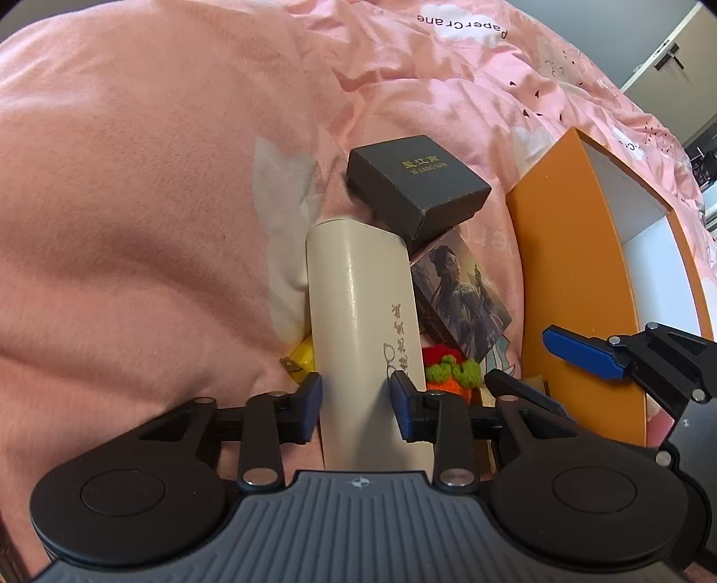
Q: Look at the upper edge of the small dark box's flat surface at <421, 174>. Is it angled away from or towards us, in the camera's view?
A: away
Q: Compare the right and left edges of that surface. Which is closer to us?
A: left
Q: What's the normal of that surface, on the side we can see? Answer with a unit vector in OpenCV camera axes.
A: (0.16, -0.54, -0.83)
